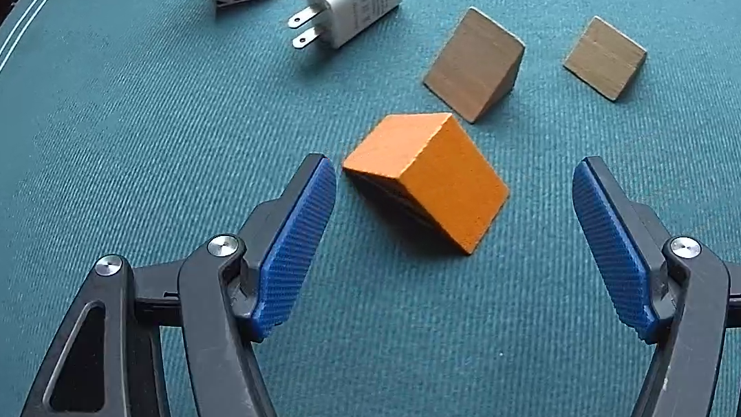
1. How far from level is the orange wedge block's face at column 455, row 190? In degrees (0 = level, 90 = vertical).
45 degrees
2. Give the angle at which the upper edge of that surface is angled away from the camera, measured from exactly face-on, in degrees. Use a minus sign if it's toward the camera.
-9
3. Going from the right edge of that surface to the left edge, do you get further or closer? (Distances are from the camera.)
Closer
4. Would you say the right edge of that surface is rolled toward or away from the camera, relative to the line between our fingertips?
Away
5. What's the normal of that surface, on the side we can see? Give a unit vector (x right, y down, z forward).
[0.48, 0.18, -0.86]
